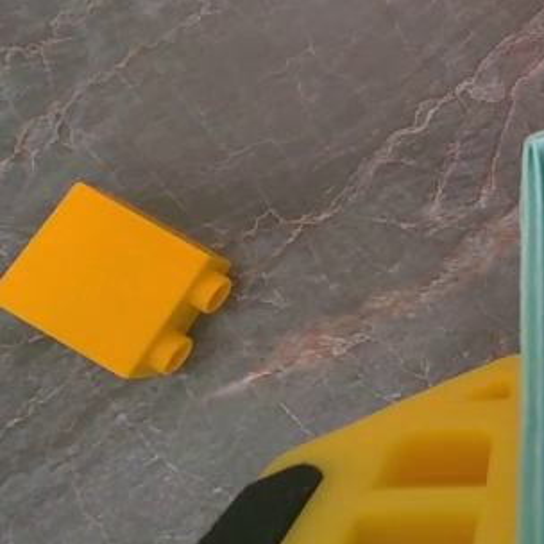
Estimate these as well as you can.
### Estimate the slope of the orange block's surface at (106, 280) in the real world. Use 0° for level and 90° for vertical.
1 deg

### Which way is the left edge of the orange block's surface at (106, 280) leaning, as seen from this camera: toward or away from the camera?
Away

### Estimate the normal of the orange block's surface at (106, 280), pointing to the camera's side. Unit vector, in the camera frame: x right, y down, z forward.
(-0.30, -0.09, -0.95)

